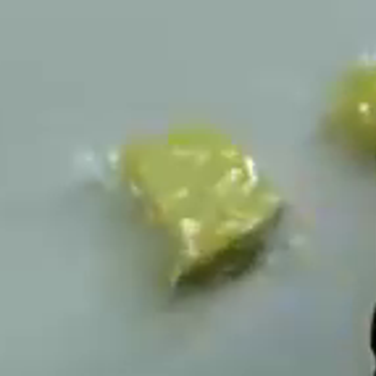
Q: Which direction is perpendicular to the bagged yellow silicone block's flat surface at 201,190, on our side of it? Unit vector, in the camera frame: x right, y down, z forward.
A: [0.28, -0.56, -0.78]
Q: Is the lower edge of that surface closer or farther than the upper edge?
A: closer
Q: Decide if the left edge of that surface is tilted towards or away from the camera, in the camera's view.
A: towards
